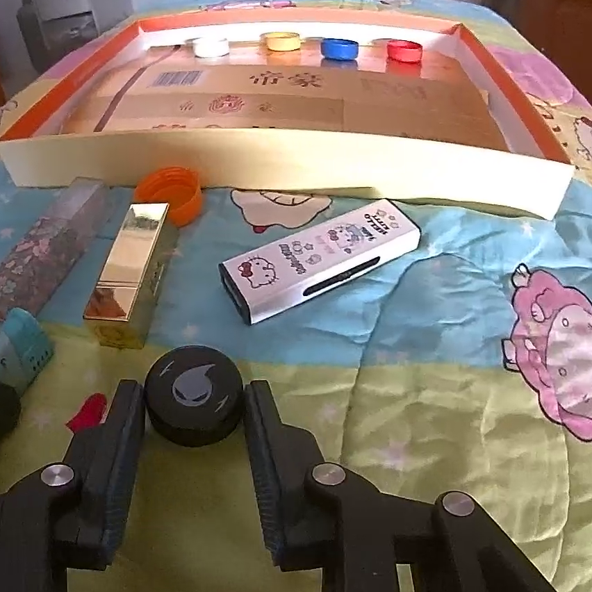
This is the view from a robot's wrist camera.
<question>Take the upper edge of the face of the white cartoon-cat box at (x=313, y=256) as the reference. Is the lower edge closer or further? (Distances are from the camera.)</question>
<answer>closer</answer>
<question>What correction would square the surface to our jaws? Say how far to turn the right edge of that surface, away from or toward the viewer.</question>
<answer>turn it 10 degrees away from the viewer</answer>
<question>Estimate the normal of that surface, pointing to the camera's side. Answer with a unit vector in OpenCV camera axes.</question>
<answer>(0.00, -0.62, -0.78)</answer>
